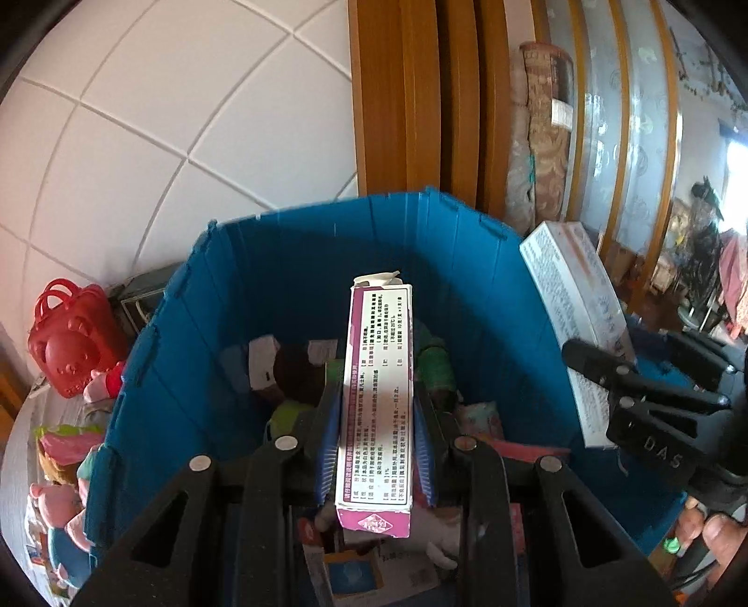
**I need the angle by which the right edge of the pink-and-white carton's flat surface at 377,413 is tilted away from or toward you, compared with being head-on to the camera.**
Toward by 8°.

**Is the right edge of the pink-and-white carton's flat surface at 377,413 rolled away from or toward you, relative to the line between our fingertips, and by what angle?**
Toward by 9°.

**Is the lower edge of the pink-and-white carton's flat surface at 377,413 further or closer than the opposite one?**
Closer.

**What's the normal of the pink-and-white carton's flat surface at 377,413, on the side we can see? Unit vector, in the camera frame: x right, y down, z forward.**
[-0.14, -0.58, -0.80]

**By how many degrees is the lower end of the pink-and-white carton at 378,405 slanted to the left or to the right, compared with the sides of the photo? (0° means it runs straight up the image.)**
Left by 1°.

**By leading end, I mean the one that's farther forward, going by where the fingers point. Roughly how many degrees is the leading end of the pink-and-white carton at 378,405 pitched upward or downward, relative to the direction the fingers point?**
Up by 40°.

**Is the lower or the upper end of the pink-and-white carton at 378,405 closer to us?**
Lower.

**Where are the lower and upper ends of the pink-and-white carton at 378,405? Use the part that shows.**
374,537 and 380,271

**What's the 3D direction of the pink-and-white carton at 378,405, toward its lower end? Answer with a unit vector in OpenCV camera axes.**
[-0.03, 0.81, -0.59]

